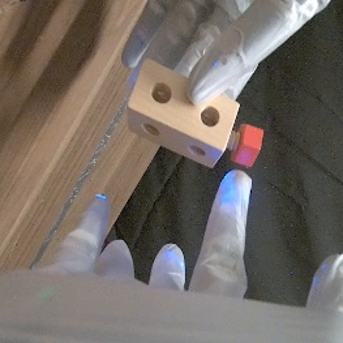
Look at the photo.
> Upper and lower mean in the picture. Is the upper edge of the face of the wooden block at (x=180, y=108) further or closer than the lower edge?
Further
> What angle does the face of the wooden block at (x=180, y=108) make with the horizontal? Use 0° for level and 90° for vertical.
85 degrees
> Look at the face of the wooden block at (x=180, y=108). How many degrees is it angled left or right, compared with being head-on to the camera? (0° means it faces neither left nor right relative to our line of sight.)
Right by 6 degrees
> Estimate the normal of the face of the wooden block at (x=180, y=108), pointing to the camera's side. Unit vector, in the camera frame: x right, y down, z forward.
(0.06, -0.24, -0.97)
